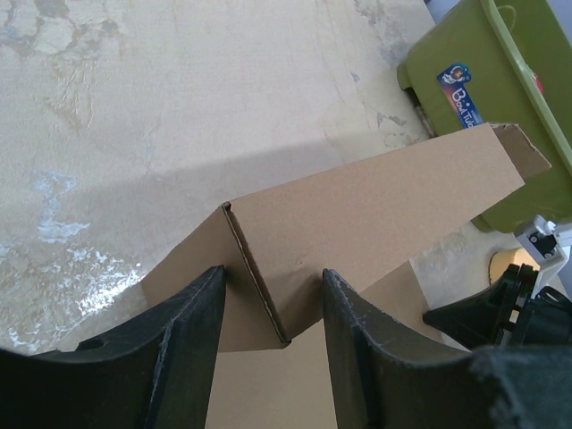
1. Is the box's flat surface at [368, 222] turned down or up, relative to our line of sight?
Up.
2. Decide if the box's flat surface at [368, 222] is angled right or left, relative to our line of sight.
Right.
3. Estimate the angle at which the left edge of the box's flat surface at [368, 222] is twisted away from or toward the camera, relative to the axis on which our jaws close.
Toward by 28°.
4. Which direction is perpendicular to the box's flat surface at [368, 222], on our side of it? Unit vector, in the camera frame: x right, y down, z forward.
[0.46, -0.37, -0.81]
